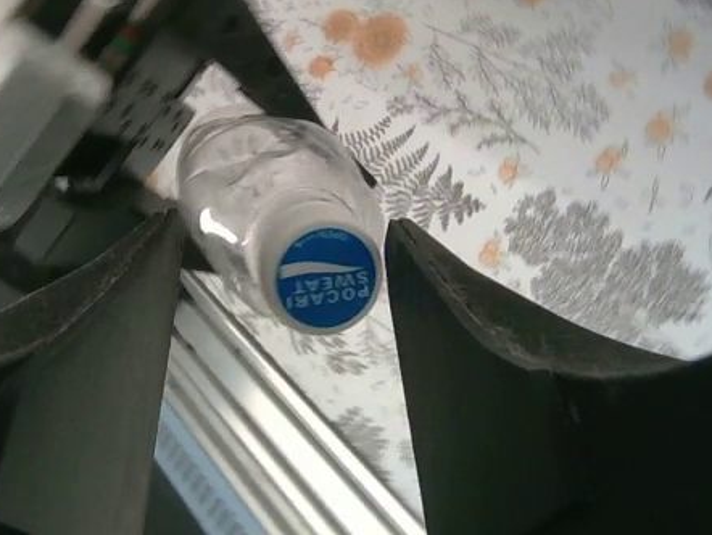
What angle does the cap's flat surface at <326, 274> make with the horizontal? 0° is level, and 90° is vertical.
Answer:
45 deg
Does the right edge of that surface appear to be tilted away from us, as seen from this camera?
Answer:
yes
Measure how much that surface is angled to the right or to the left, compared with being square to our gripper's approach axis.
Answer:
right by 12 deg
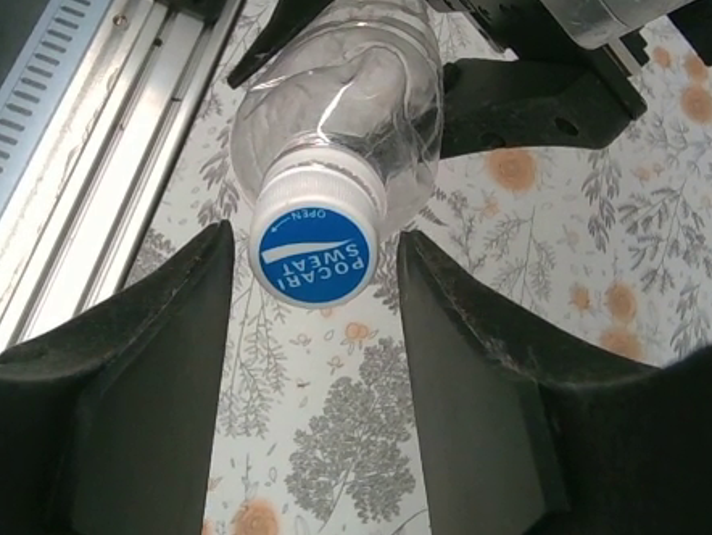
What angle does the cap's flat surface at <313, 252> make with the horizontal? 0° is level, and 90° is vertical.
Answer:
43 deg
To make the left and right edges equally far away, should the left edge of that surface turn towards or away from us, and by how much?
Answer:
0 deg
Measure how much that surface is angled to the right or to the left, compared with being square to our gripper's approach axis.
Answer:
right by 1 deg
